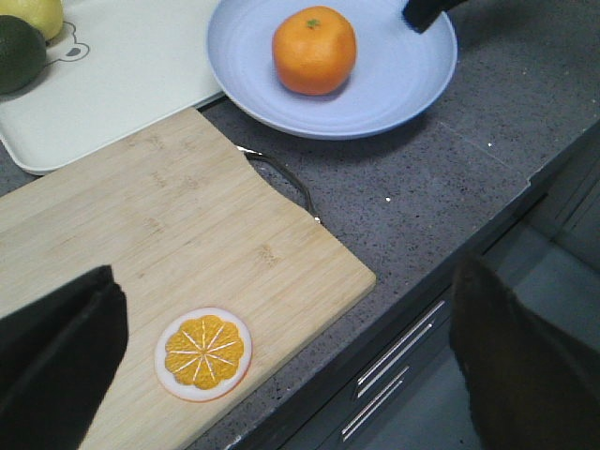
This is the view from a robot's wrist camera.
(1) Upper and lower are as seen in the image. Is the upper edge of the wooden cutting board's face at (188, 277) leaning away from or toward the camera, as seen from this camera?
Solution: Away.
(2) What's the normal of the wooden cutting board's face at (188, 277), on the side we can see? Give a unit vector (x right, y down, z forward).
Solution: x=0.01, y=-0.60, z=-0.80
